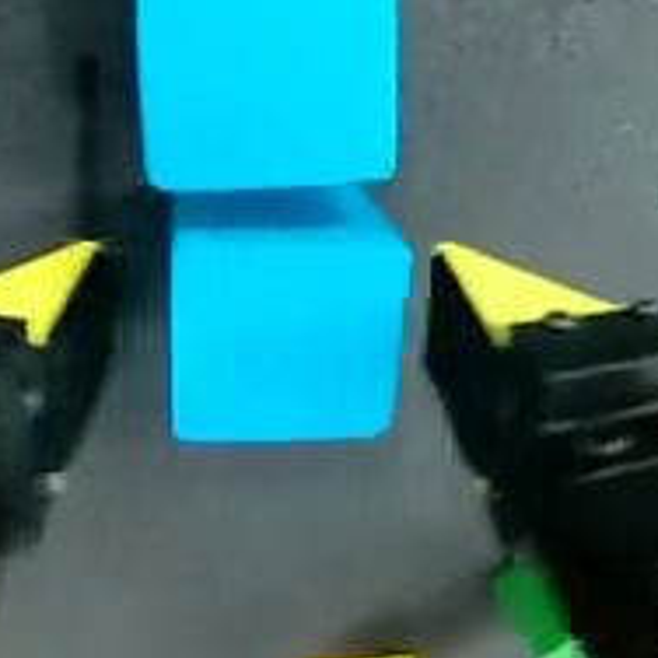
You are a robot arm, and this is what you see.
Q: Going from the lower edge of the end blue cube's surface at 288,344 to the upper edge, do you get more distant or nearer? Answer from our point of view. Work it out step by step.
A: Normal (right, down, forward): (0.18, 0.44, -0.88)
Result: nearer
